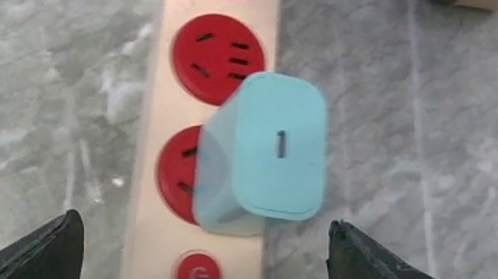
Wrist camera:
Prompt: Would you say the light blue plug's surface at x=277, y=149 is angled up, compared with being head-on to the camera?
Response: yes

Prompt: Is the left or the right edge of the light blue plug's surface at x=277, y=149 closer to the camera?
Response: left

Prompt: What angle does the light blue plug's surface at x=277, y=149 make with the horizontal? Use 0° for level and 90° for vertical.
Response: 2 degrees

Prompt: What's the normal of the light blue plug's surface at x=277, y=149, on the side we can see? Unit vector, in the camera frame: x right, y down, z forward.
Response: (0.28, -0.26, -0.92)

